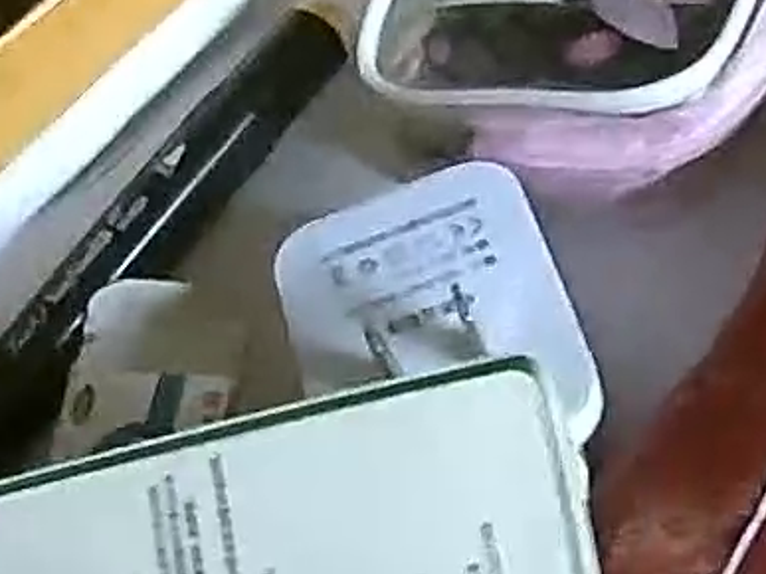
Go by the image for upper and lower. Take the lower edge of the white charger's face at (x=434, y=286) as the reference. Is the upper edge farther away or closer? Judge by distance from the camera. farther away
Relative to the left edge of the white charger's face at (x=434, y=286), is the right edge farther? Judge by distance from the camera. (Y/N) N
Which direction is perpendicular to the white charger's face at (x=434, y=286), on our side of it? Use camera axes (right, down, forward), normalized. [-0.30, -0.50, -0.81]
